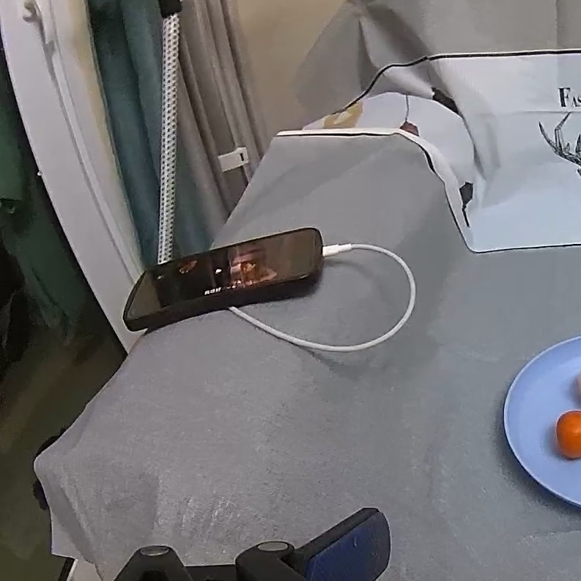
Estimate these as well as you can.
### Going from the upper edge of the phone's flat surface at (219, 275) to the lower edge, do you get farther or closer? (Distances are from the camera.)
Closer

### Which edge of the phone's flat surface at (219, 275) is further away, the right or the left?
Left

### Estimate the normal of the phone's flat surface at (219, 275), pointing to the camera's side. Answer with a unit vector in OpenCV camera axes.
(-0.26, -0.80, -0.54)

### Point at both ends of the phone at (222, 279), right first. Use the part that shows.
(325, 255) and (120, 307)

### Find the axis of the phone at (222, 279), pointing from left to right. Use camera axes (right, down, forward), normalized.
(0.97, -0.19, -0.18)

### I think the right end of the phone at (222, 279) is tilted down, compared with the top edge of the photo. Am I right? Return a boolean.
False

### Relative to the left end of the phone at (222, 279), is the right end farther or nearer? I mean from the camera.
Nearer

